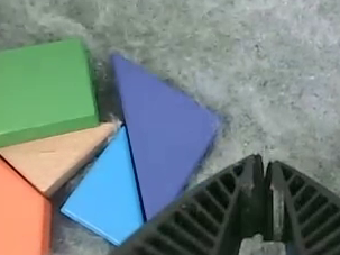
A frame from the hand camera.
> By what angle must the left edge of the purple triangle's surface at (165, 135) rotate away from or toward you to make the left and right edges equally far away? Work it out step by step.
Normal (right, down, forward): (-0.02, -0.28, -0.96)
Result: turn it 2° toward me
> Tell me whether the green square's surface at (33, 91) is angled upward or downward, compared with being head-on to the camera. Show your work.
Normal (right, down, forward): (-0.01, -0.40, -0.92)
Result: up
